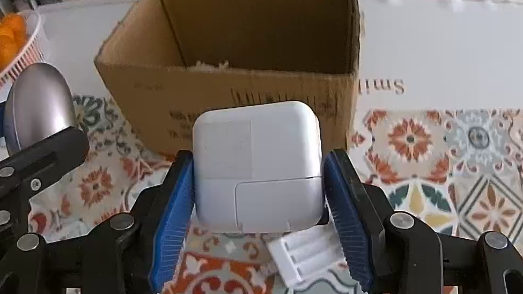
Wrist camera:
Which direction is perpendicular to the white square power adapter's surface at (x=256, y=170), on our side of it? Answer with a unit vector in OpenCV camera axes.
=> [-0.16, -0.10, -0.98]
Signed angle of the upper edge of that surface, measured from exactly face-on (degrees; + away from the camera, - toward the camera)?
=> 2
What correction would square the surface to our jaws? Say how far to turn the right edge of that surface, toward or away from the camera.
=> turn it 10° away from the camera
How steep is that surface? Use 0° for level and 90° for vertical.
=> 26°
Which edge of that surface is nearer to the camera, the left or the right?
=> the right edge
